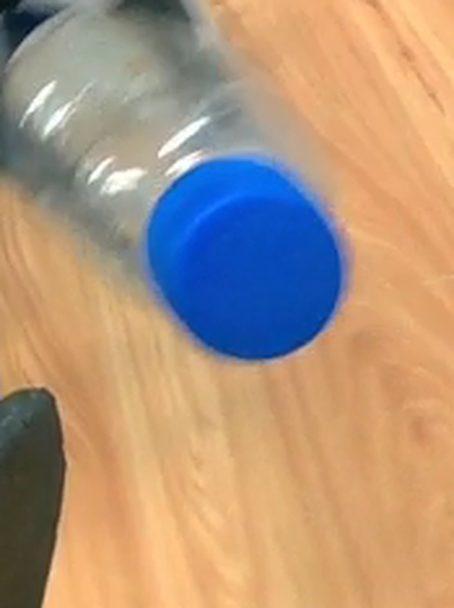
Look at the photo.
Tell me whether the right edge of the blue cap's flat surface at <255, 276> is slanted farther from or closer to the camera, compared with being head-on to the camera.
Farther
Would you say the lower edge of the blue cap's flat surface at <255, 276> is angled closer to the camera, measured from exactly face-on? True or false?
False
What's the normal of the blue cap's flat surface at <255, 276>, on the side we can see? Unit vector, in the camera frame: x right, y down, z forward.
(0.13, 0.24, -0.96)
